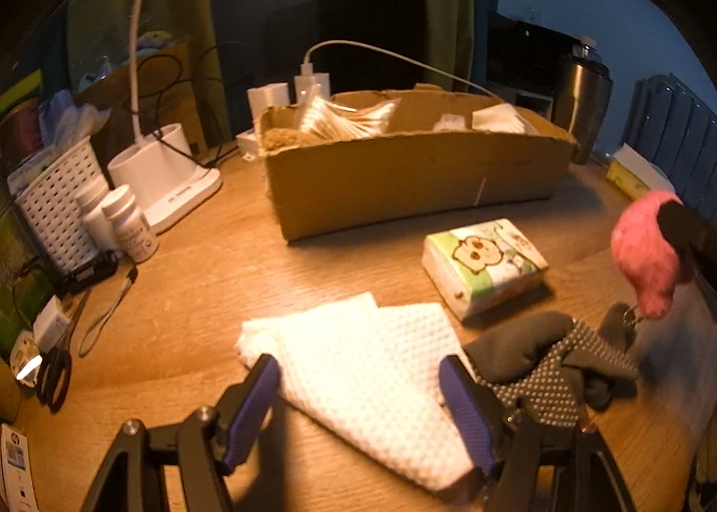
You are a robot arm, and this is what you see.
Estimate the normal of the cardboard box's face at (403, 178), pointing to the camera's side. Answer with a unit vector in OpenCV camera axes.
[0.27, 0.78, -0.57]
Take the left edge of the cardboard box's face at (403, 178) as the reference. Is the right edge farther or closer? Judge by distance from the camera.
Farther
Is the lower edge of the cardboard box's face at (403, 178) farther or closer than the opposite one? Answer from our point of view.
Farther
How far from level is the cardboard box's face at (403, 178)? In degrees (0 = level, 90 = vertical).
82 degrees
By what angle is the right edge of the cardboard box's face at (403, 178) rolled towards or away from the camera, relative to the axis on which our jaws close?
Away by 15 degrees
